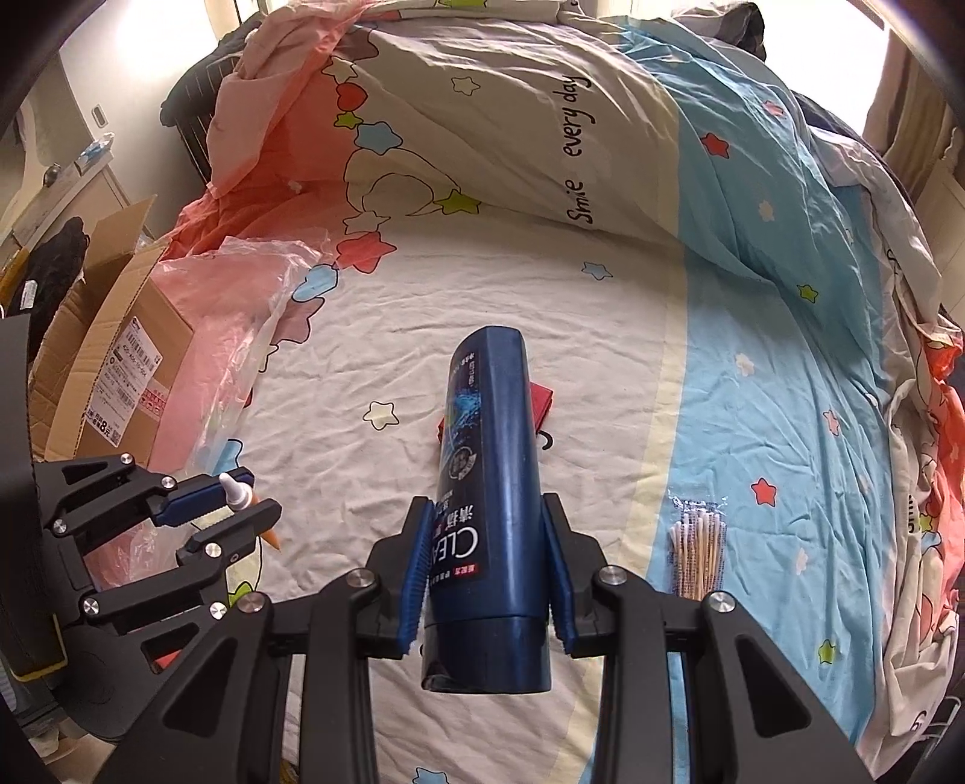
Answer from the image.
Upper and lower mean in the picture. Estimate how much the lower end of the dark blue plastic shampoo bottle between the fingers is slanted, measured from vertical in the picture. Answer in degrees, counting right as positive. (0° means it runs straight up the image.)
0

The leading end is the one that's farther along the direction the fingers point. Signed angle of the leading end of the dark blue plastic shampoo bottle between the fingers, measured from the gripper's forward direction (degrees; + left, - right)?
-1

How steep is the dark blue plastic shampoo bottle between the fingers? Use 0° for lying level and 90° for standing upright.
17 degrees

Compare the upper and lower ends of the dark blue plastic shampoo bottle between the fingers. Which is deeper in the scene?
the upper end

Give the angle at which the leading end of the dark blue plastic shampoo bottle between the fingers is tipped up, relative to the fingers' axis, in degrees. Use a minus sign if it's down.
34

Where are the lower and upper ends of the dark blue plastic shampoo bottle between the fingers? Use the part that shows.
486,693 and 488,326

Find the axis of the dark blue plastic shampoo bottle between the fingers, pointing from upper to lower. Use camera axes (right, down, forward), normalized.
[-0.01, 0.71, -0.70]

